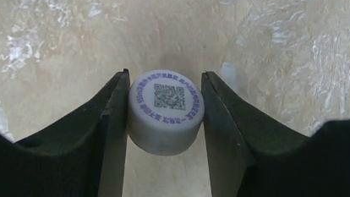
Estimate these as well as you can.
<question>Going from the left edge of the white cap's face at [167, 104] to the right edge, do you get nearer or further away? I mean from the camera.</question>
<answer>further away</answer>
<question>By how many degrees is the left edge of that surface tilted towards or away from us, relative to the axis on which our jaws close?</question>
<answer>10° towards</answer>
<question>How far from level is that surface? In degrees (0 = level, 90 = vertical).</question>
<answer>55°</answer>
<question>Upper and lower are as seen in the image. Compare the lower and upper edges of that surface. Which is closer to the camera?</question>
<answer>lower</answer>
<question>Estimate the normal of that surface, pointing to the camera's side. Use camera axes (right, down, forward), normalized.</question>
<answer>(0.18, -0.60, -0.78)</answer>
